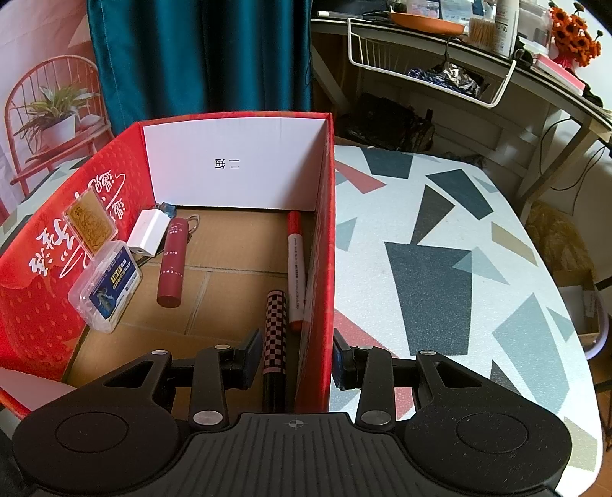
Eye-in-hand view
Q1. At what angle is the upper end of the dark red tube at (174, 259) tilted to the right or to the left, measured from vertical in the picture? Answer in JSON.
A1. {"direction": "right", "degrees": 10}

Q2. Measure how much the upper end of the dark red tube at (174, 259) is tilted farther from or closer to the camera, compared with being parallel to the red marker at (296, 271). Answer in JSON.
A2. {"direction": "closer", "degrees": 1}

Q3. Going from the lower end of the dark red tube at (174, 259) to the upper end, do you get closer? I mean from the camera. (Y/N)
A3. N

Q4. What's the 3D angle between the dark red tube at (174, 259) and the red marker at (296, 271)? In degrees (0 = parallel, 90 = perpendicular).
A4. 7 deg

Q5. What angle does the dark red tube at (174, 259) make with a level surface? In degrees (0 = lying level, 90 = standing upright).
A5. 3 deg

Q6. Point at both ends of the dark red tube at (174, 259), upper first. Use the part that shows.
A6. (184, 211) and (166, 308)

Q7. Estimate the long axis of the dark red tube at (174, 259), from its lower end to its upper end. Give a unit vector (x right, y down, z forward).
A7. [-0.15, -0.73, 0.67]

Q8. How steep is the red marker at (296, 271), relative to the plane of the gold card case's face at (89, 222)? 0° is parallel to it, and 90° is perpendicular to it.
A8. 7 deg

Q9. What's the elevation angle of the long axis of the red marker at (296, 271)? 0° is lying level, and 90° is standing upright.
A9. 1 deg

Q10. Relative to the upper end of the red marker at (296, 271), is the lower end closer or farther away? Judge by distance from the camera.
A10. closer

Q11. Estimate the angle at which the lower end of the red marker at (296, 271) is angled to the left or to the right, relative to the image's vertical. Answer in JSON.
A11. {"direction": "right", "degrees": 2}

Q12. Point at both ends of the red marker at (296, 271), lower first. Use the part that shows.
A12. (298, 331) and (293, 210)

